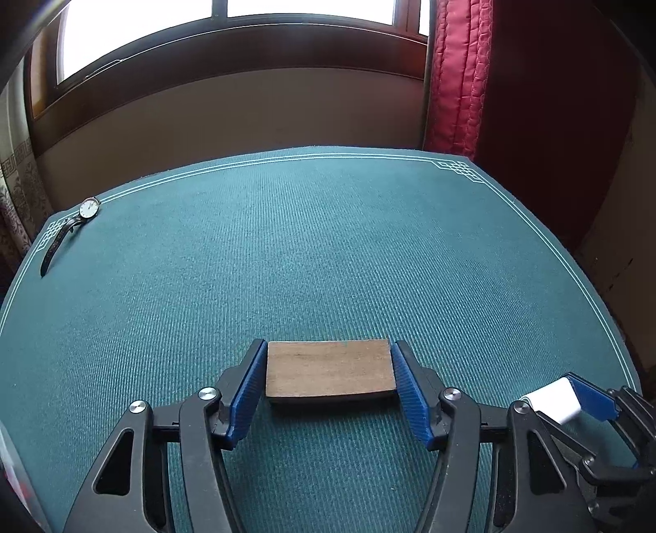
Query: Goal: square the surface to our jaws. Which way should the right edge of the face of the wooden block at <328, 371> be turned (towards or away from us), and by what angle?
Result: turn it towards us by 2°
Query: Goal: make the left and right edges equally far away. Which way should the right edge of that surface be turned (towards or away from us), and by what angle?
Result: turn it towards us by 3°
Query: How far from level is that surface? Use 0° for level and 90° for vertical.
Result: 1°
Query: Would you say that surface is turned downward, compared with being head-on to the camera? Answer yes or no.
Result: no
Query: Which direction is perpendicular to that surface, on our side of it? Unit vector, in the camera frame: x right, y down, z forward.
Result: (0.05, -0.69, -0.73)
